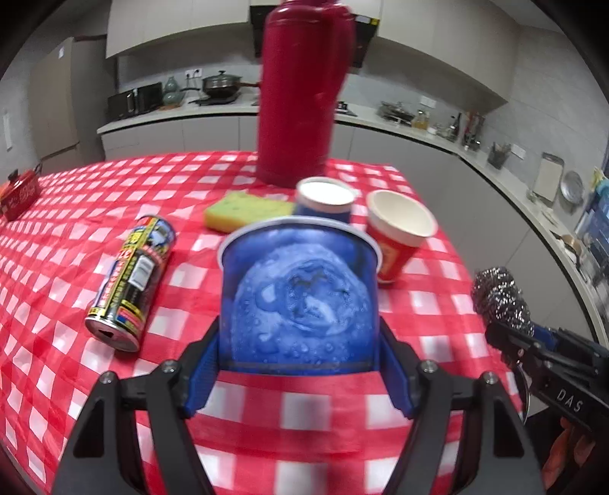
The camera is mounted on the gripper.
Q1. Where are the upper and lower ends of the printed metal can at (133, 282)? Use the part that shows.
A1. (163, 218) and (112, 349)

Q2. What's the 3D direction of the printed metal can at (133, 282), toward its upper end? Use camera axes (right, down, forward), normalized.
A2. [-0.09, -0.70, 0.71]

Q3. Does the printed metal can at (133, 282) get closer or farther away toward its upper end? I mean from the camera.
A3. farther away

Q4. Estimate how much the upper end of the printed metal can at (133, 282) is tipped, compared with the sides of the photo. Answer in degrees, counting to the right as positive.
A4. 22

